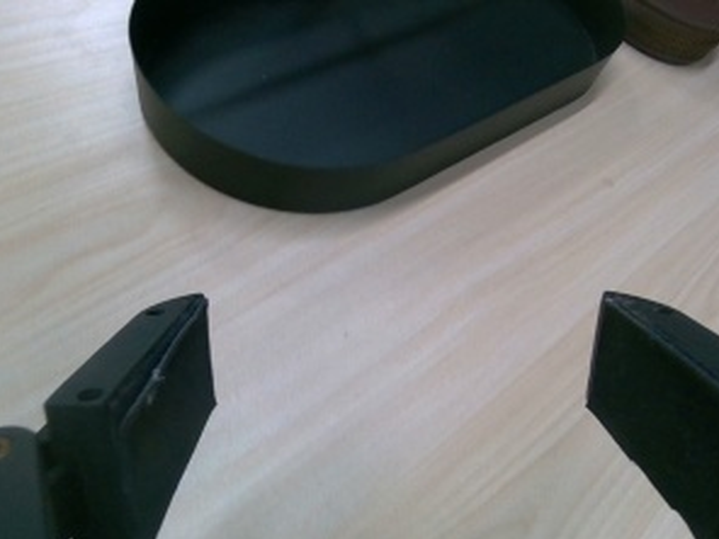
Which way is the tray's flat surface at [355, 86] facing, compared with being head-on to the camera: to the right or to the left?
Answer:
right
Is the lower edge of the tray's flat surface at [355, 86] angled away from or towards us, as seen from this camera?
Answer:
towards
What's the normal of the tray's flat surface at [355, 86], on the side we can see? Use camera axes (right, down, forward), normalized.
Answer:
x=0.22, y=-0.50, z=-0.84
